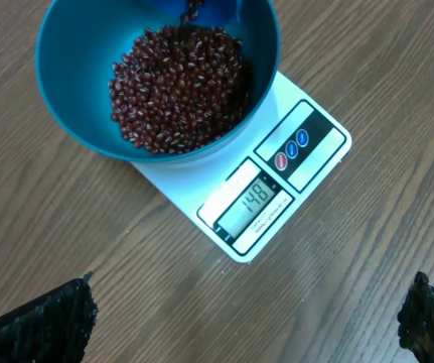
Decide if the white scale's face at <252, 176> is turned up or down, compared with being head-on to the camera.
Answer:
Up
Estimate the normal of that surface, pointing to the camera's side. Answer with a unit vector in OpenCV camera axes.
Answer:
(-0.07, -0.14, -0.99)
